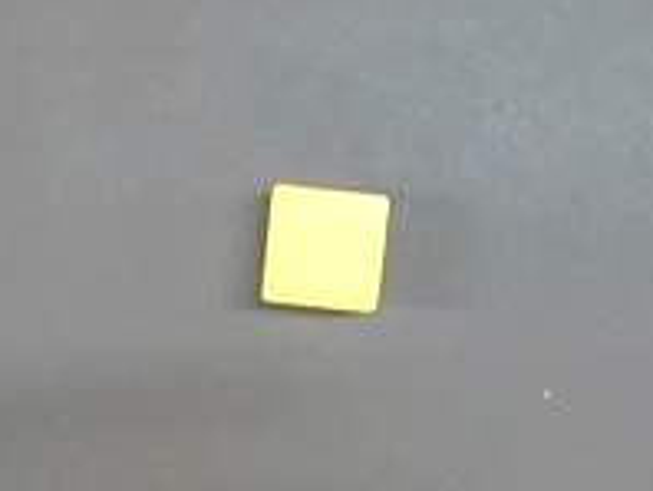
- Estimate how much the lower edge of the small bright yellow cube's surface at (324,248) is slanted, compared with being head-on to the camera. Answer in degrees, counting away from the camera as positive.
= 4
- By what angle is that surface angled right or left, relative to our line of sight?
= 4 degrees left
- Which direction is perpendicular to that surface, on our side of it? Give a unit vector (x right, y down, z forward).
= x=-0.06, y=0.06, z=-1.00
